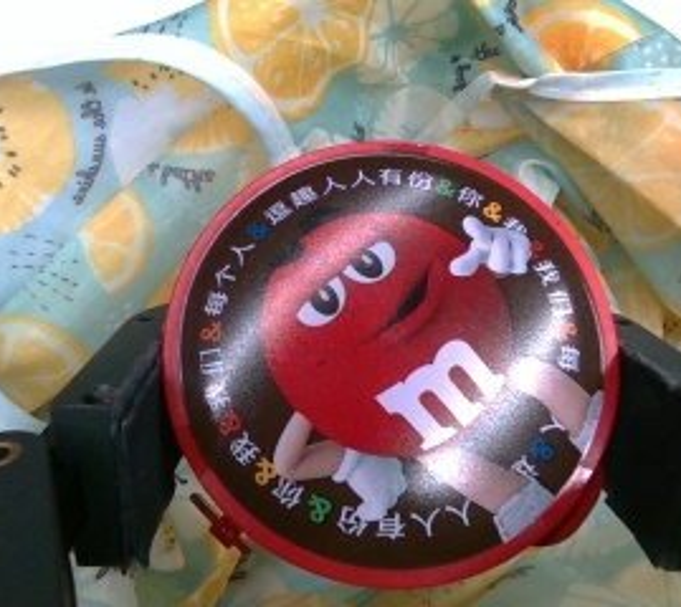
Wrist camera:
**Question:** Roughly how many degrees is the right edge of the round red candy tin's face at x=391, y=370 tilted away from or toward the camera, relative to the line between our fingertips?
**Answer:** toward by 1°

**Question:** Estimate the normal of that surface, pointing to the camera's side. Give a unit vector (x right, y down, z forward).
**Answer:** (0.01, -0.21, -0.98)

